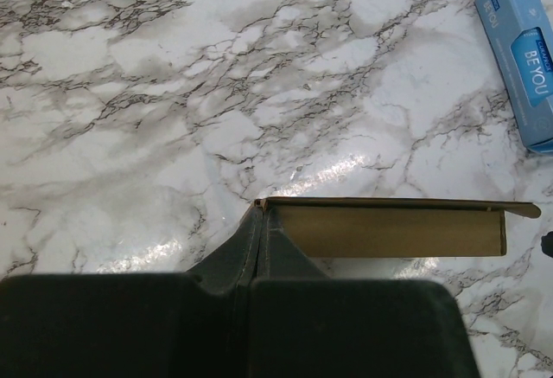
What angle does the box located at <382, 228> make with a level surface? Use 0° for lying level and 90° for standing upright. 0 deg
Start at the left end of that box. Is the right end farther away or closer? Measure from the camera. Farther away
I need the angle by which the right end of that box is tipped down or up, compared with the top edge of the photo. 1 deg down
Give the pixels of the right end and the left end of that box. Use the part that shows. <542, 230> and <253, 226>
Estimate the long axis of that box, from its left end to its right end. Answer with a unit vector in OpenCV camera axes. x=0.99, y=0.04, z=0.17
